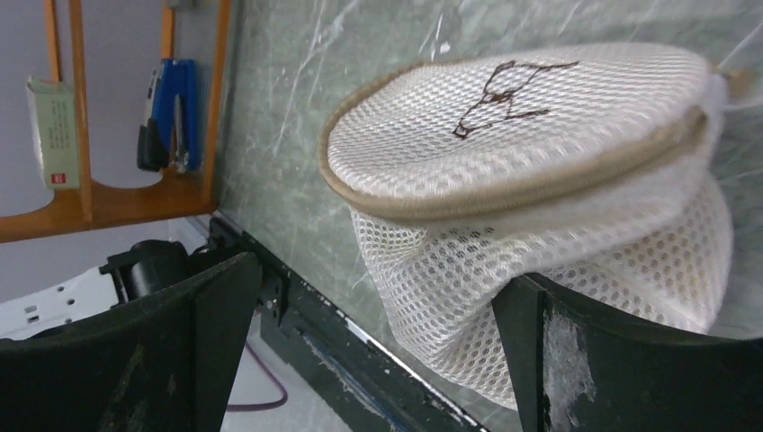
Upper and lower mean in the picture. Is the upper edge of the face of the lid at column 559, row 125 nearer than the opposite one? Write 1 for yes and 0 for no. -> 0
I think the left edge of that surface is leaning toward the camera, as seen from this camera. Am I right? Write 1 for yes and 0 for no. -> 0
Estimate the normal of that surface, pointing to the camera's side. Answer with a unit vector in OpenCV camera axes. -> x=-0.36, y=-0.74, z=-0.57
